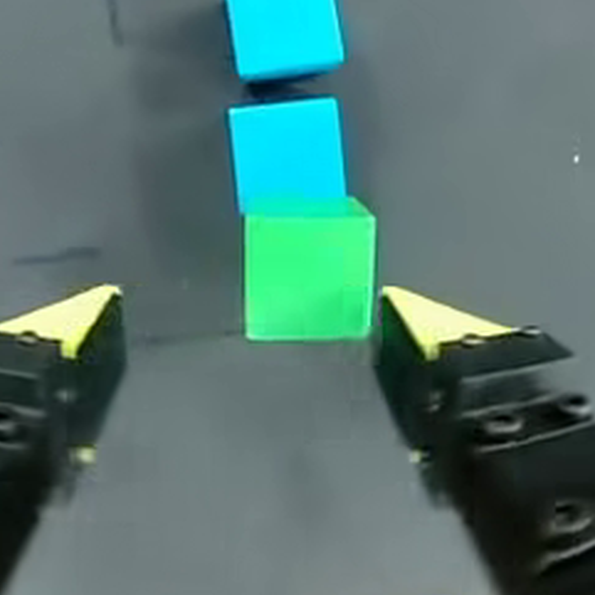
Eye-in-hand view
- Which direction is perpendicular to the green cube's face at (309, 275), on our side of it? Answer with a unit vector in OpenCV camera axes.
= x=0.06, y=0.34, z=-0.94
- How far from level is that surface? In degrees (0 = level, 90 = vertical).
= 1 deg
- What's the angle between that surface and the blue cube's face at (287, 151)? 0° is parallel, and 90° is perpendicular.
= 1 deg
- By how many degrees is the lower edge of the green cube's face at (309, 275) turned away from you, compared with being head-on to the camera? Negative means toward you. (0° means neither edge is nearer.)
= 17
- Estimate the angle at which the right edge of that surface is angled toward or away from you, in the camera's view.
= 5 deg away
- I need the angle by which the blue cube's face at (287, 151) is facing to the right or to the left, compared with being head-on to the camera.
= 3 deg right
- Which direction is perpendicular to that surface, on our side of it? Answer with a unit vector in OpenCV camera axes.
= x=0.06, y=0.34, z=-0.94
